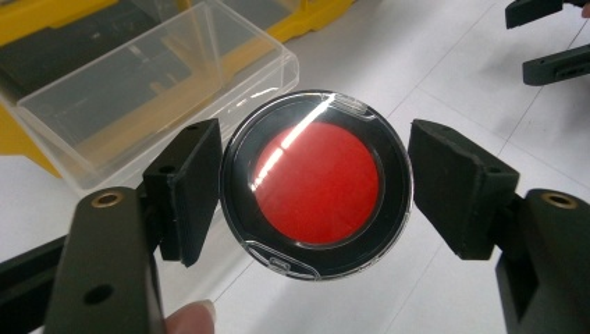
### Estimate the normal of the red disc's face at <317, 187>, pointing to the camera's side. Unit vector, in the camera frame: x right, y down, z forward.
[-0.01, -0.22, -0.97]

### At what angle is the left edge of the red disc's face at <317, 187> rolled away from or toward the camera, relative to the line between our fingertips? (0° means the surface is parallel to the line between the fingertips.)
away from the camera by 1°

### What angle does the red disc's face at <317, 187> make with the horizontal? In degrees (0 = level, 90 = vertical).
17°

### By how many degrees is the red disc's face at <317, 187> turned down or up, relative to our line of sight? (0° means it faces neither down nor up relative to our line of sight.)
up by 9°

